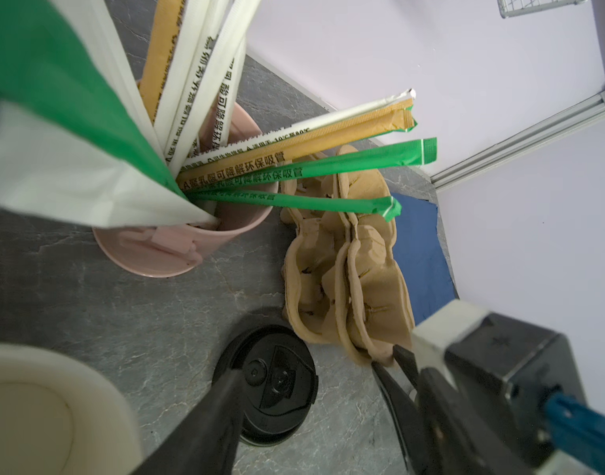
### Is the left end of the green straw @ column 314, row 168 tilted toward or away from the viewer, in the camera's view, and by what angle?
21 degrees away

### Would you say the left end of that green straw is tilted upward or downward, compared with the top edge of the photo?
Down

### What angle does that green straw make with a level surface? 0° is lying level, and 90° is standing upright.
59 degrees

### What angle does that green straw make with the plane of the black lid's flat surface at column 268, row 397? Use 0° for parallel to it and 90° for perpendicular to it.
50 degrees

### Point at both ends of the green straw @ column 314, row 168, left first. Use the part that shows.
column 190, row 188 and column 437, row 149

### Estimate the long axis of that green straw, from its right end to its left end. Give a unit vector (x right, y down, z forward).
x=-0.93, y=0.07, z=0.37

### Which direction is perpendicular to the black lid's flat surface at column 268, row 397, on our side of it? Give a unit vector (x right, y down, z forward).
x=0.48, y=-0.41, z=-0.77

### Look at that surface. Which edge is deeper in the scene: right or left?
Right

